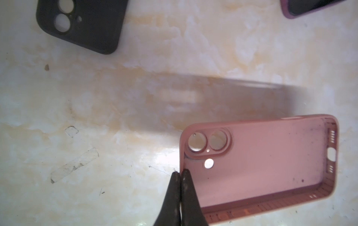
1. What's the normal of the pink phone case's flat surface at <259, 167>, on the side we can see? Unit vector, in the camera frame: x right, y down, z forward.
x=0.18, y=0.11, z=-0.98
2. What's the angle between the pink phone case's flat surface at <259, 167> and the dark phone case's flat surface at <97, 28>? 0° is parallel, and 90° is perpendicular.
11 degrees.
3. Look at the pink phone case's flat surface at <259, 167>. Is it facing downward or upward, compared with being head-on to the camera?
Down.
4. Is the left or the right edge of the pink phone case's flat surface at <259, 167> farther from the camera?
Right.
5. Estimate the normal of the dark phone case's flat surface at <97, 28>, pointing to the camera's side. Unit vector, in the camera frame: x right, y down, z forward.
x=0.00, y=0.16, z=-0.99
